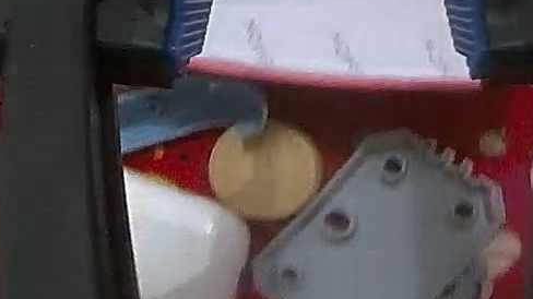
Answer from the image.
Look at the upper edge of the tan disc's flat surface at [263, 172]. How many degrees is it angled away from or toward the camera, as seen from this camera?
Toward by 2 degrees.
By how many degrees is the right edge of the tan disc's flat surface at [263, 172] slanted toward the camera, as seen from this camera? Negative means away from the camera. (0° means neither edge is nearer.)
17
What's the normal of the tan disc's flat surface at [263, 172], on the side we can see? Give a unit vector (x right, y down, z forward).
(-0.29, -0.01, -0.96)
